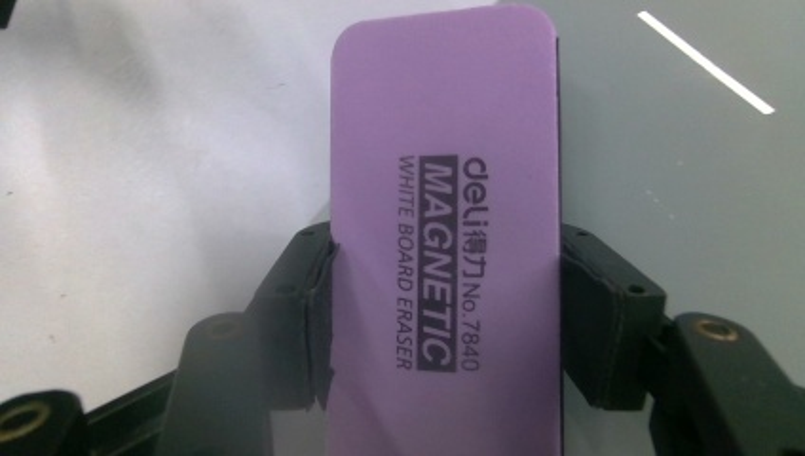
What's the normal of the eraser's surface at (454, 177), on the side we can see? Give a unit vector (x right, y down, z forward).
x=-0.17, y=-0.15, z=-0.97
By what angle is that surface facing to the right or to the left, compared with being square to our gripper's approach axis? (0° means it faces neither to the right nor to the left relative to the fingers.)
To the left by 12°
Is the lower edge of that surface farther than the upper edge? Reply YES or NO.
NO
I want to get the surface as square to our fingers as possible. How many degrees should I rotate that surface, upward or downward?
Turn it downward by 27°
